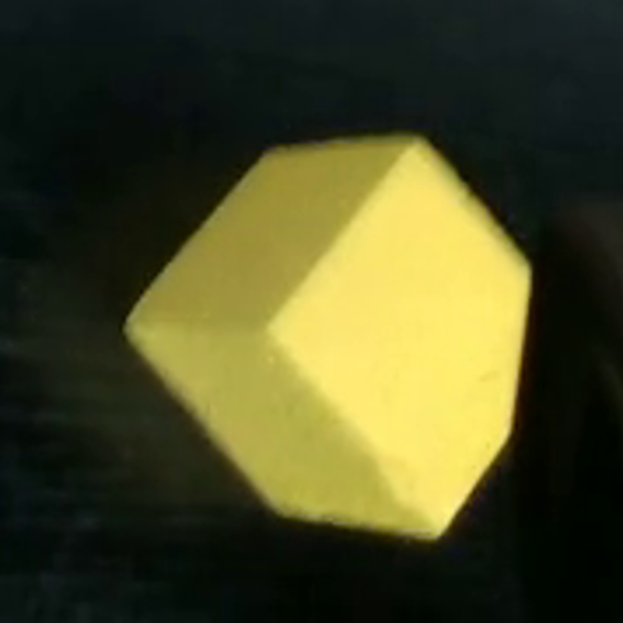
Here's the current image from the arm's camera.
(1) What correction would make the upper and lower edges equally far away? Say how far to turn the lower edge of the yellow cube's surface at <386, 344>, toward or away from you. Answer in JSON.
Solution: {"turn": "away", "degrees": 2}
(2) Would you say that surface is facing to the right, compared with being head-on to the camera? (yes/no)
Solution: yes
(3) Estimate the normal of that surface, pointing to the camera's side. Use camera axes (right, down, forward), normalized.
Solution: [0.55, -0.04, -0.83]
